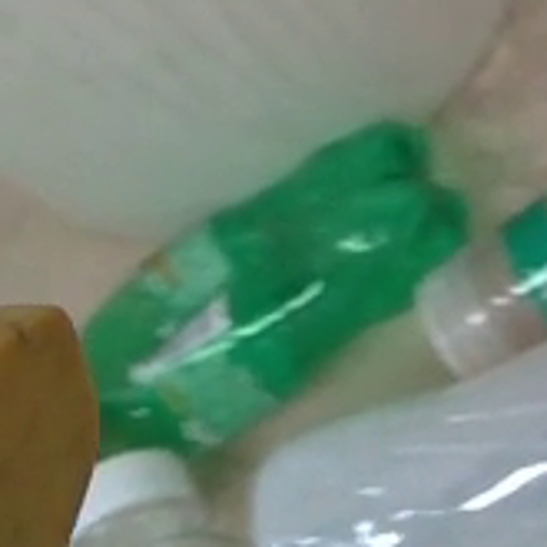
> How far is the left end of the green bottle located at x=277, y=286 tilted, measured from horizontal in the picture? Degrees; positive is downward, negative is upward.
37
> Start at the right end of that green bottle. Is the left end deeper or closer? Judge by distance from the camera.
Deeper
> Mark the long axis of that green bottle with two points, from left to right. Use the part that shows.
x=87, y=429 and x=445, y=159
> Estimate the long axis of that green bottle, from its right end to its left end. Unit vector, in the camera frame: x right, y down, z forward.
(-0.78, 0.58, 0.24)
